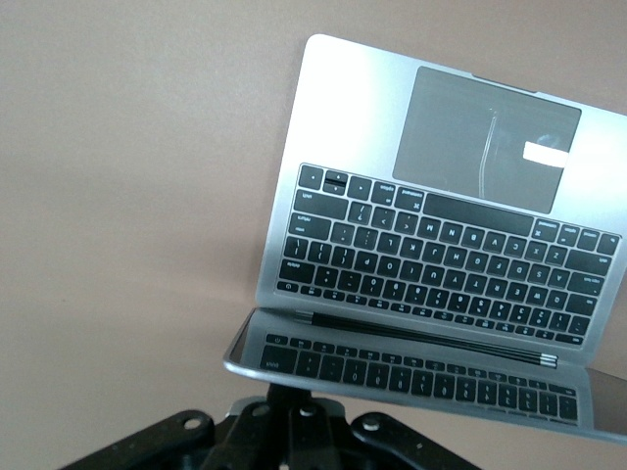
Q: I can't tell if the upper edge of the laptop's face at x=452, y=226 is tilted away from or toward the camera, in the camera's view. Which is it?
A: Toward
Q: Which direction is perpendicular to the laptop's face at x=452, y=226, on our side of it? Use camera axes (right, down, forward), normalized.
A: (0.07, 0.17, -0.98)
